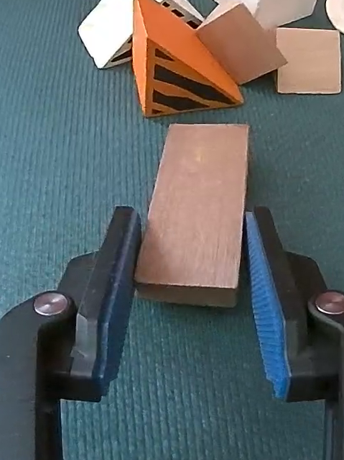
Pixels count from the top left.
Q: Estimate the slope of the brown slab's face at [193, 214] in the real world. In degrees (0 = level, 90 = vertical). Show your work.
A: Normal (right, down, forward): (-0.05, -0.55, -0.83)
Up: (0.06, -0.43, -0.90)
Result: 10 deg
